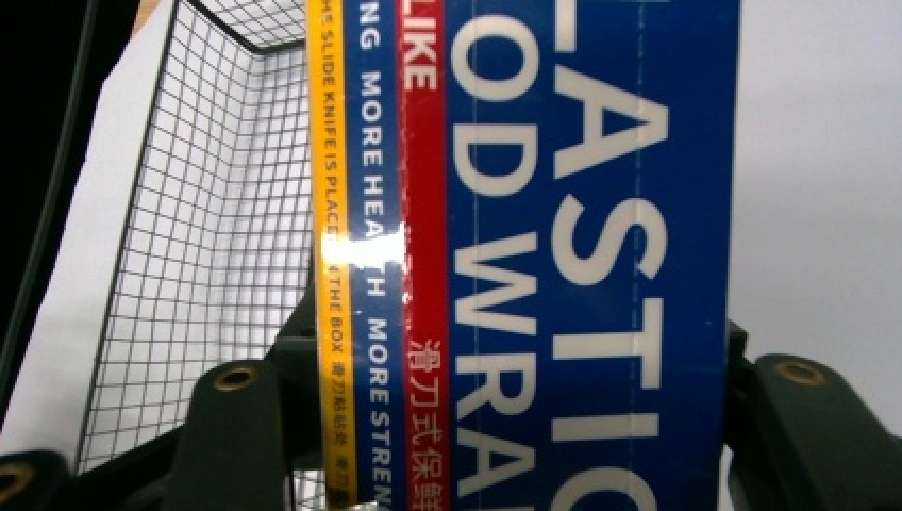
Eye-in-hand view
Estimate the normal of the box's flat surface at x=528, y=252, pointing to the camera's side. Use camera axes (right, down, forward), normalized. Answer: (-0.01, 0.11, -0.99)
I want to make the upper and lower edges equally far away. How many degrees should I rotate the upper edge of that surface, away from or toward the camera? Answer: Turn it 6 degrees away from the camera.
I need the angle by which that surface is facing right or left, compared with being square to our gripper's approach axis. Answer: 1 degree left.
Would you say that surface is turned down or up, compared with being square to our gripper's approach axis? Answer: Up.
